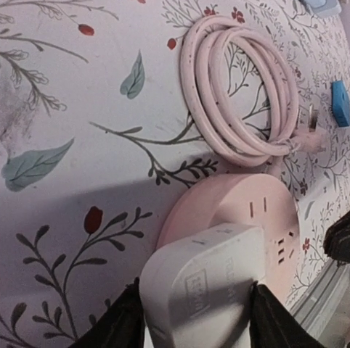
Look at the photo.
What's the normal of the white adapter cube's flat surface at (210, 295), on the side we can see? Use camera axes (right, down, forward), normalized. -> (0.62, -0.05, -0.78)
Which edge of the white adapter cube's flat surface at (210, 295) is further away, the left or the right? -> right
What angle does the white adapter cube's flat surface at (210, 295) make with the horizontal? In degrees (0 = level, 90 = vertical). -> 2 degrees
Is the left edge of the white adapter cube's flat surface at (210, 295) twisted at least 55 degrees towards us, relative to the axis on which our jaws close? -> no
